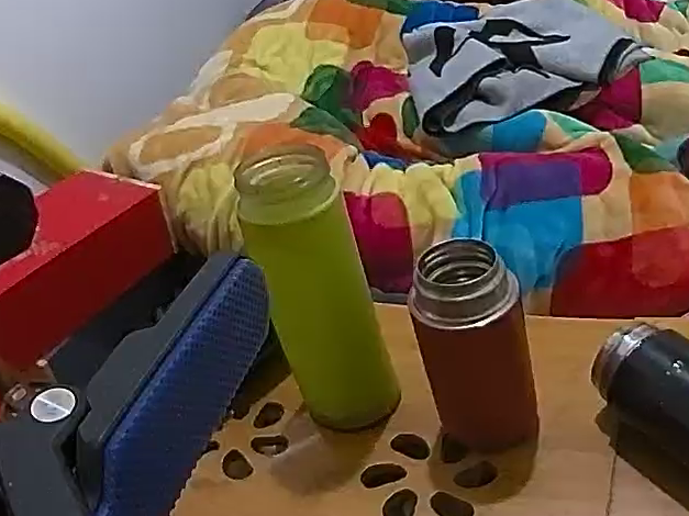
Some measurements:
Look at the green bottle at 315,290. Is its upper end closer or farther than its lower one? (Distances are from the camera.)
Closer

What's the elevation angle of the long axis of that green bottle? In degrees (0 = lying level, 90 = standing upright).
87 deg

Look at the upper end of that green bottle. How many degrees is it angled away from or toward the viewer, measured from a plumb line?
2 deg away from the viewer

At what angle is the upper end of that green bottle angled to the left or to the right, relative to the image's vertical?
17 deg to the left

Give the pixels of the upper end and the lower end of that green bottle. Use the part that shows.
277,149 and 361,427

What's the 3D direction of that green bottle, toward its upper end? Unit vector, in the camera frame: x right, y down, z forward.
[-0.21, -0.84, -0.50]

